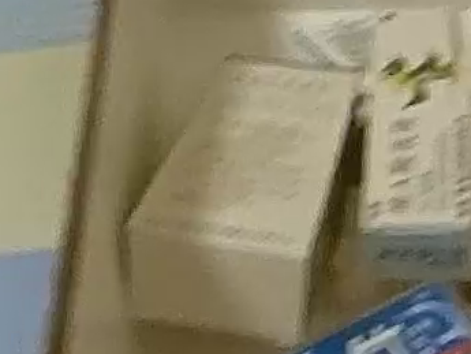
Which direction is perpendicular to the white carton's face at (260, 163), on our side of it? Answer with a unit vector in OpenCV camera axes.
[0.00, -0.87, -0.49]
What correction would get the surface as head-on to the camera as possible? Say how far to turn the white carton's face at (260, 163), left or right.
Turn it left by 1°.
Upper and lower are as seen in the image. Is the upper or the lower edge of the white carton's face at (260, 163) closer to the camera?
Lower.
